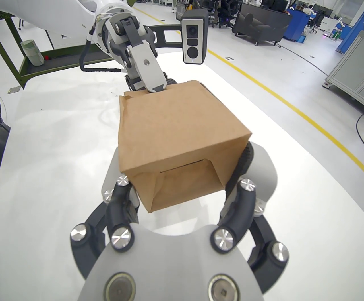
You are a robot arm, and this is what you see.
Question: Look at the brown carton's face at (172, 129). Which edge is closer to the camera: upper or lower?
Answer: Lower.

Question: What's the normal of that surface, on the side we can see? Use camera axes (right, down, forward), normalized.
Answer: [-0.07, -0.61, -0.79]

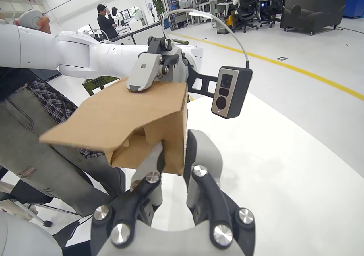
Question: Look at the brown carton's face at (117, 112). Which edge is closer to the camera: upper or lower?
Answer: Lower.

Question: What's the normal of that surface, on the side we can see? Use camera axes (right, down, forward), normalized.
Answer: [0.04, -0.79, -0.61]

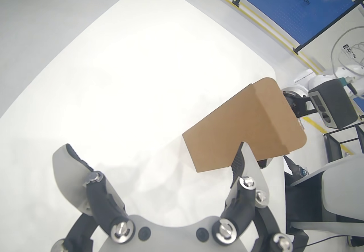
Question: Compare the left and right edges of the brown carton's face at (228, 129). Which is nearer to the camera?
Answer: Right.

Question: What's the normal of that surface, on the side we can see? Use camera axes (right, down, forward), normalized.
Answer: [-0.77, 0.22, -0.60]

